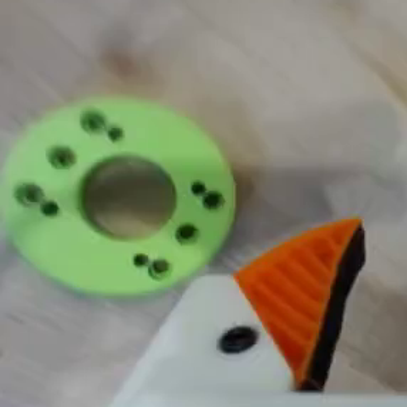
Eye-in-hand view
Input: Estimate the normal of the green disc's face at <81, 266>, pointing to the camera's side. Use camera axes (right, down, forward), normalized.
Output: x=0.05, y=0.07, z=-1.00
